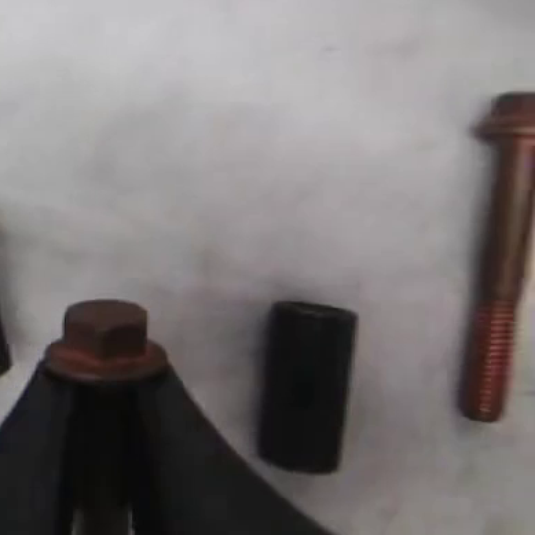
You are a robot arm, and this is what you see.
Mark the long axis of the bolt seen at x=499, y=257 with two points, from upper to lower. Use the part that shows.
x=512, y=92 and x=486, y=422
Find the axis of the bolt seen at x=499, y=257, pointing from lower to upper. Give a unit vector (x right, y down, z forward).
(0.05, -0.99, -0.16)
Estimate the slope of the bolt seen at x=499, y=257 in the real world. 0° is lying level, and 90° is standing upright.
3 deg
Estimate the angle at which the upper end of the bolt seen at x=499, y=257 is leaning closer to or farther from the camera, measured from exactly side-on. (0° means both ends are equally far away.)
Closer by 7 deg
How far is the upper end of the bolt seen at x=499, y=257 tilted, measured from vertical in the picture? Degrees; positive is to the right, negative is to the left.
4
